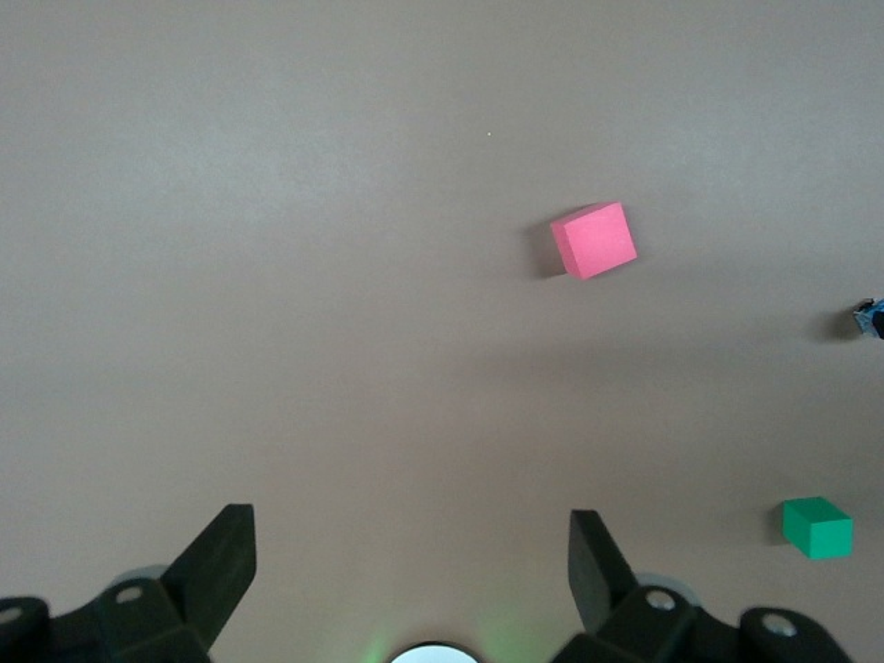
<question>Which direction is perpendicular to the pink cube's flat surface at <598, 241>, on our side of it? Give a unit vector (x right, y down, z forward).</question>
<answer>[0.02, 0.21, -0.98]</answer>
